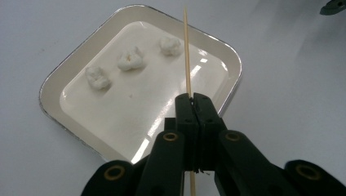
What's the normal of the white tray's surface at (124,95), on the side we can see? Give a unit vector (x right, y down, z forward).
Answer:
x=0.00, y=-0.38, z=-0.92
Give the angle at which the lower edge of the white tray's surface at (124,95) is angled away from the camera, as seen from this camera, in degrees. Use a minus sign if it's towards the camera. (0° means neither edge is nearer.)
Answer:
-24
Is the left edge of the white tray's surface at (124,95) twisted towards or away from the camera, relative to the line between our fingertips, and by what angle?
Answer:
0°
